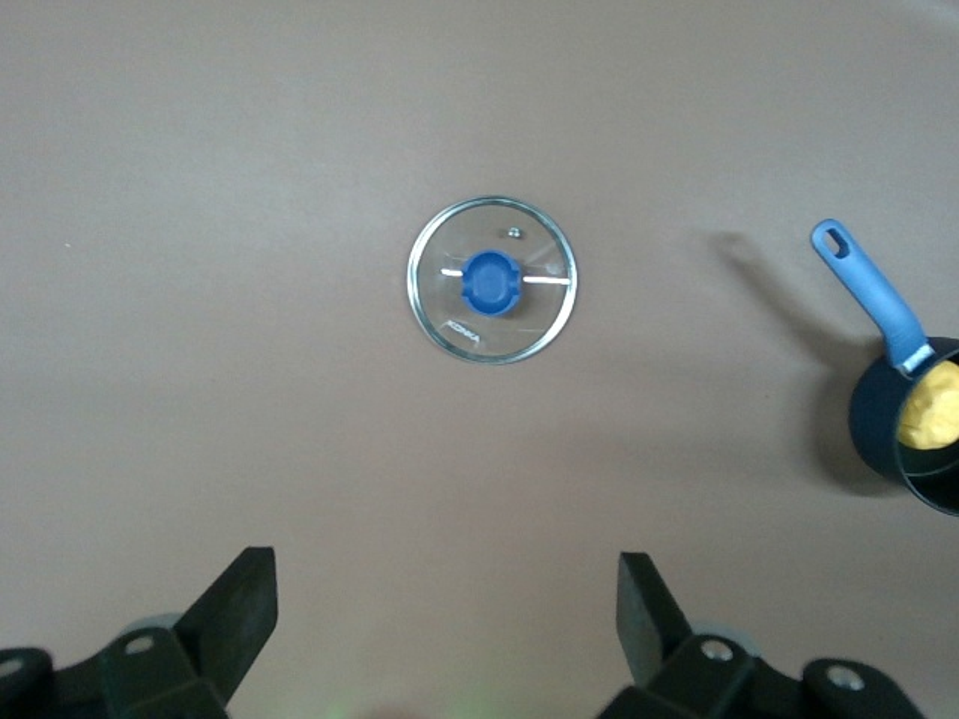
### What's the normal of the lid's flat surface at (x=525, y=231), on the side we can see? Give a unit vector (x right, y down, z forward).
x=-0.03, y=0.14, z=-0.99

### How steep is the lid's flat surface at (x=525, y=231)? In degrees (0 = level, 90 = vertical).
0°.

